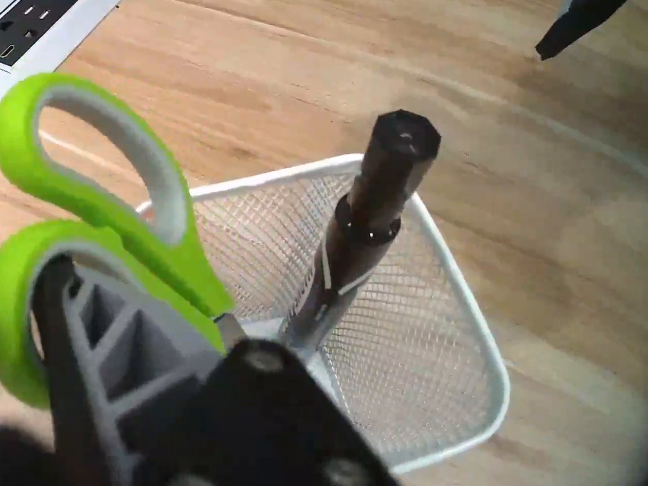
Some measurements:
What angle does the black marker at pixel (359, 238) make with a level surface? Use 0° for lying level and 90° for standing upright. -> 88°.
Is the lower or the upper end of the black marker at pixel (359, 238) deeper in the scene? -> Lower.
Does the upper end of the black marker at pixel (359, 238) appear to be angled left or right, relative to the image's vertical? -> Right.
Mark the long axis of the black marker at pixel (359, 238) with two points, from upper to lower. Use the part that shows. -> (417, 114) and (294, 355)
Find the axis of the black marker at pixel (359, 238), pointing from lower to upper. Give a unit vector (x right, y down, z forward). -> [0.21, -0.49, -0.85]
